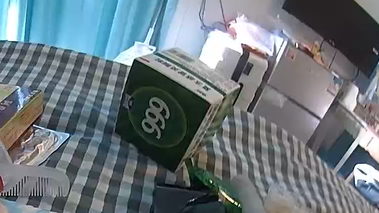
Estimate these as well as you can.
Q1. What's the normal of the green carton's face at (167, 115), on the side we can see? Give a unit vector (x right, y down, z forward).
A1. x=-0.45, y=0.28, z=-0.85

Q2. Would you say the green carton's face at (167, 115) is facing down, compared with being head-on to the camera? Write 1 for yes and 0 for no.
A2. 1

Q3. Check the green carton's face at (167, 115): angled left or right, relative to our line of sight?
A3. left

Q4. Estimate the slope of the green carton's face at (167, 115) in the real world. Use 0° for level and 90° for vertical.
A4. 84°

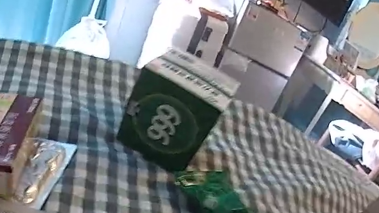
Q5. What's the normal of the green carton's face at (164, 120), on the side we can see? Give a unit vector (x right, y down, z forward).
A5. x=-0.31, y=0.37, z=-0.87

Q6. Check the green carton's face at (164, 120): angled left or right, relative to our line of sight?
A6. left

